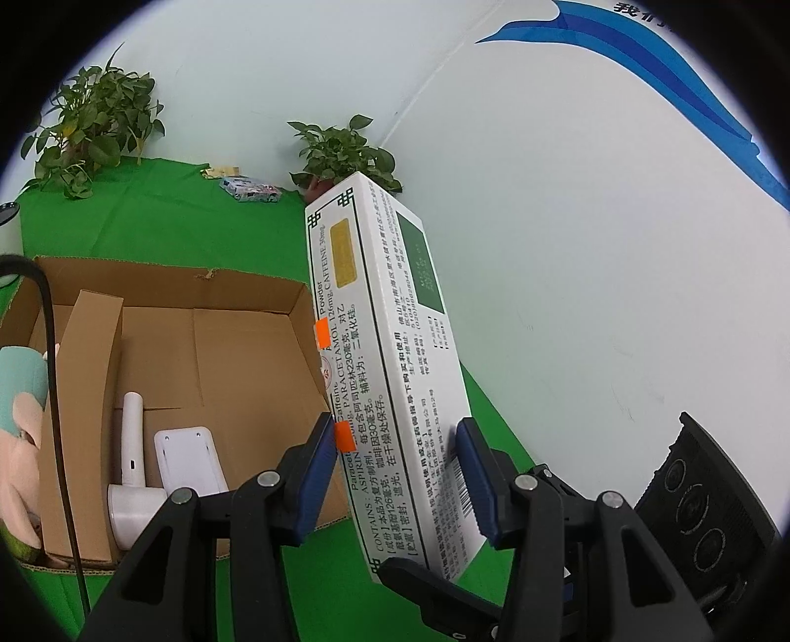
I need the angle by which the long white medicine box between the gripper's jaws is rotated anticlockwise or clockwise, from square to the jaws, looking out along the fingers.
Anticlockwise by 12 deg
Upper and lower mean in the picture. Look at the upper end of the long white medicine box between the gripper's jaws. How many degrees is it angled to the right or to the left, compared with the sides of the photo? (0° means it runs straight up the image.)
To the left by 10 deg
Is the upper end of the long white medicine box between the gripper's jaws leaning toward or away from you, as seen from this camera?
Away from me
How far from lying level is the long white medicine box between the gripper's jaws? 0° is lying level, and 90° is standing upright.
27 deg
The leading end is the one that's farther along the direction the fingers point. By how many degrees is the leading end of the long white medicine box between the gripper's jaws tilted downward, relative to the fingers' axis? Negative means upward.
-61
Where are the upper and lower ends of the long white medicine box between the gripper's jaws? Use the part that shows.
[357, 173] and [432, 586]
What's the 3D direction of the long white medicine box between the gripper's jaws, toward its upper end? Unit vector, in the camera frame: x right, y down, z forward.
x=-0.18, y=-0.94, z=0.30
